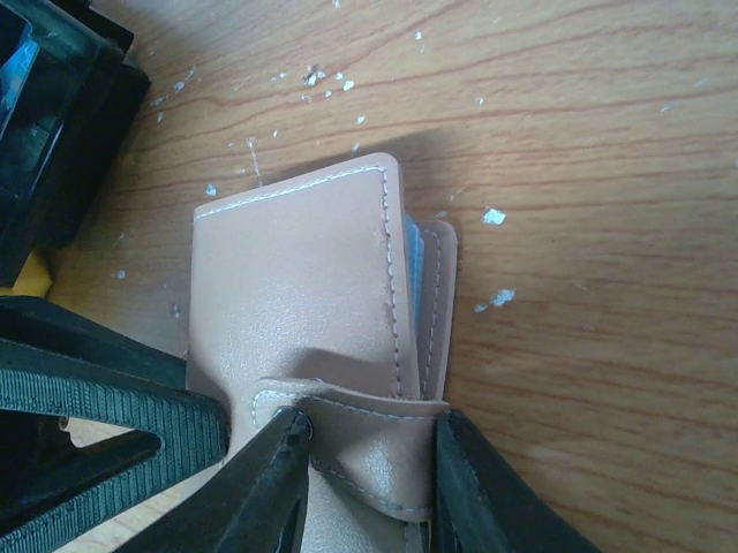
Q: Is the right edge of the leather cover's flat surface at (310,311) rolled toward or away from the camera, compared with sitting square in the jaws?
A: toward the camera
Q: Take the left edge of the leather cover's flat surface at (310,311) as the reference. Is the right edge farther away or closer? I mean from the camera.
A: closer
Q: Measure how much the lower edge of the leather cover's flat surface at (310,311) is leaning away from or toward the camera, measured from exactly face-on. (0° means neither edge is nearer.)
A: 4° toward the camera
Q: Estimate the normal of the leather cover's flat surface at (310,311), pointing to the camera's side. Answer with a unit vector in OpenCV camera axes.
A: (-0.56, -0.11, -0.82)
